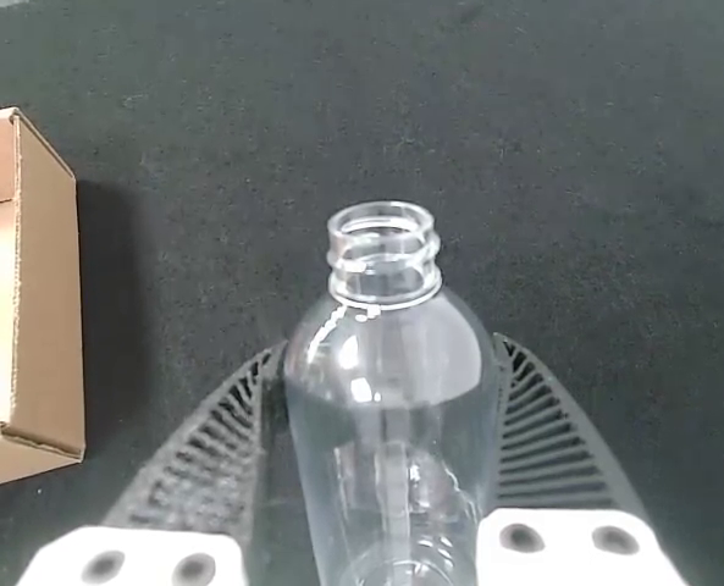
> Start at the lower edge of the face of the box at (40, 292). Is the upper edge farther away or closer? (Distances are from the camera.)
farther away
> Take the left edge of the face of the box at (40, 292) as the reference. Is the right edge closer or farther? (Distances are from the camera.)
farther
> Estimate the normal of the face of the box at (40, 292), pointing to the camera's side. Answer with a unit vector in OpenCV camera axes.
x=0.96, y=-0.28, z=0.04
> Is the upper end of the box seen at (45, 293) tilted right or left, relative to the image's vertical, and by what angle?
left by 2°
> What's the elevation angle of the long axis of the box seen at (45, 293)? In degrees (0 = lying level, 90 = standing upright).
3°
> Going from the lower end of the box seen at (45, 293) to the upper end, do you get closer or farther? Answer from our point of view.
farther
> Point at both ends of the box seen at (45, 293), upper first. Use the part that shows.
(38, 110) and (53, 475)
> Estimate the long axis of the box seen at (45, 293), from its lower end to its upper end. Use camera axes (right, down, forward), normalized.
x=-0.27, y=-0.88, z=0.40
